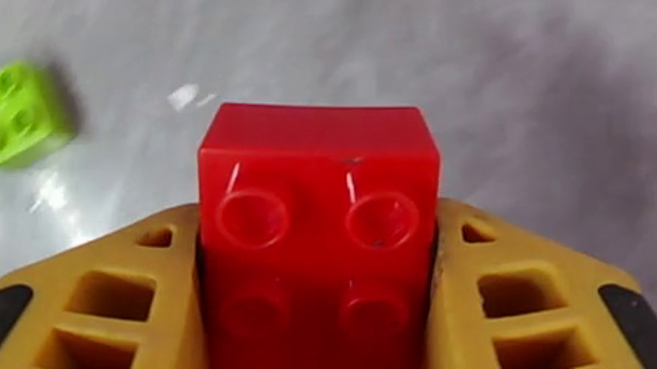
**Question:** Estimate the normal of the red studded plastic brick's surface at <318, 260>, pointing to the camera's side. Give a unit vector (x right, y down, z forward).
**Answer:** (0.05, 0.31, -0.95)

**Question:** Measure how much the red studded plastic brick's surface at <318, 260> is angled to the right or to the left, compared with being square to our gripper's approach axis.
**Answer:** Right by 1°

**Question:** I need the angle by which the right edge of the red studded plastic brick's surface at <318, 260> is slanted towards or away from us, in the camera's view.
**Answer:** Away by 2°

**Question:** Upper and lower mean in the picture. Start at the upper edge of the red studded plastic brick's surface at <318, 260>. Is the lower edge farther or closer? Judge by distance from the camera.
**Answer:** Farther

